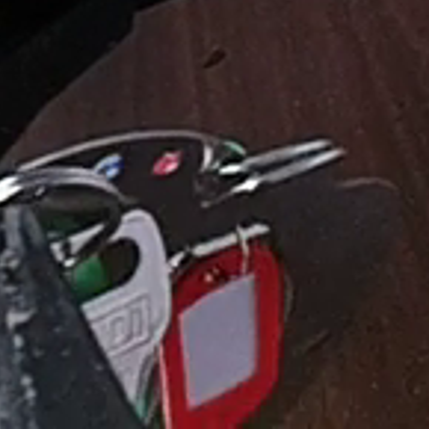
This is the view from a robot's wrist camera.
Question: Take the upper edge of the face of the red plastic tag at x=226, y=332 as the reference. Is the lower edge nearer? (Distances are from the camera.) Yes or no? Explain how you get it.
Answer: Normal (right, down, forward): x=0.10, y=-0.51, z=-0.85
Result: yes

